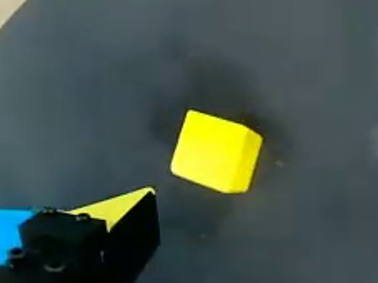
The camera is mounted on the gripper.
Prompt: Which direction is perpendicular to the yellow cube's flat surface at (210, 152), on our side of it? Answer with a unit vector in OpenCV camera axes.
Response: (-0.38, -0.07, -0.92)

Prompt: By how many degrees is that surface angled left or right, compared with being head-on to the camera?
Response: left by 19°

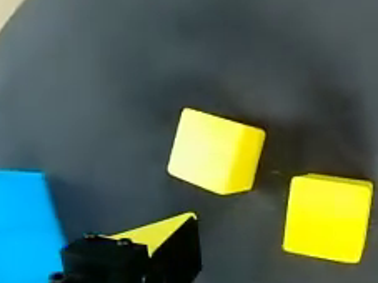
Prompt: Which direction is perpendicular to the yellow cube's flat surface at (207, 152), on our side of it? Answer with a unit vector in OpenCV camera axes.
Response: (-0.49, -0.02, -0.87)

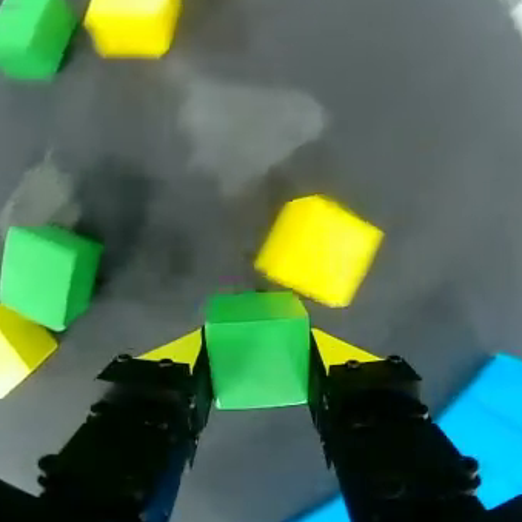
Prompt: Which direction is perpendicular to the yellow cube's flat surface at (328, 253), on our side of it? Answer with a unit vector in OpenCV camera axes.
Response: (0.12, 0.16, -0.98)

